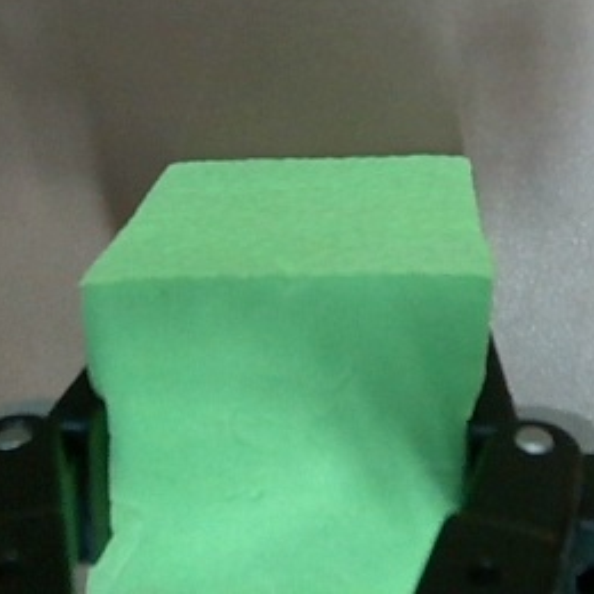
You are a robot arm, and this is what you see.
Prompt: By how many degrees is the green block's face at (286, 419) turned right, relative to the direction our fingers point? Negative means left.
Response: 0

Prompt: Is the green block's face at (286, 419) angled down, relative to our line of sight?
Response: Yes.

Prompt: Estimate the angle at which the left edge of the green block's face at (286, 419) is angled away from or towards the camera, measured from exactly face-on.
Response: 5° away.

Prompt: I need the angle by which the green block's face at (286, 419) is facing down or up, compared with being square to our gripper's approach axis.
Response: 2° down.

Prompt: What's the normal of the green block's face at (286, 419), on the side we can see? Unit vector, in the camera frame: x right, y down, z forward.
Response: (-0.07, 0.38, -0.92)

